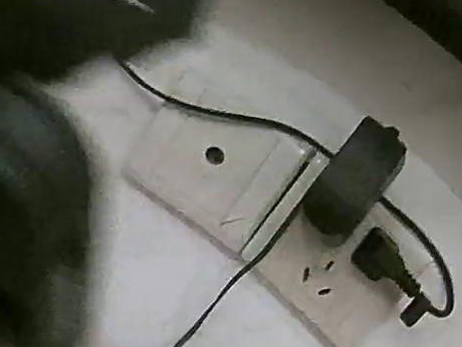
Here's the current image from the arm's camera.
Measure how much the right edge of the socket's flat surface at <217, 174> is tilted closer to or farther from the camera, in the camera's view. closer by 8 degrees
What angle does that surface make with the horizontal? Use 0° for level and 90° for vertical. 89 degrees
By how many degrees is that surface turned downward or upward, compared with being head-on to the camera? up by 10 degrees
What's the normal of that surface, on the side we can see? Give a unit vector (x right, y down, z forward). x=-0.11, y=-0.17, z=-0.98
